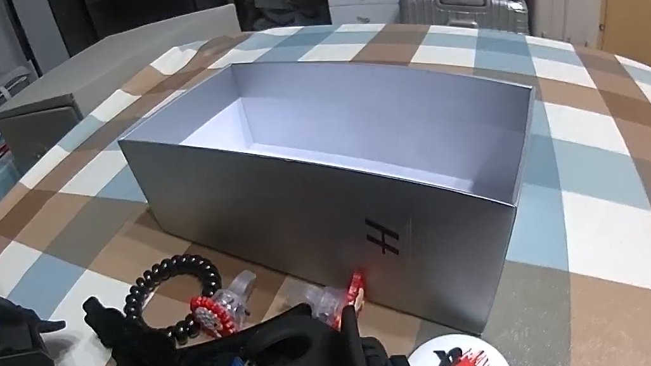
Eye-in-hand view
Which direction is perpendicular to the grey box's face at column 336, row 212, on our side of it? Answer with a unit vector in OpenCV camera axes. x=-0.47, y=0.55, z=-0.69
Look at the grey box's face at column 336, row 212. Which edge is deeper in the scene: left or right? Left
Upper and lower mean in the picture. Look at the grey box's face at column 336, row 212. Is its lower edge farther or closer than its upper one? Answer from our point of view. Farther
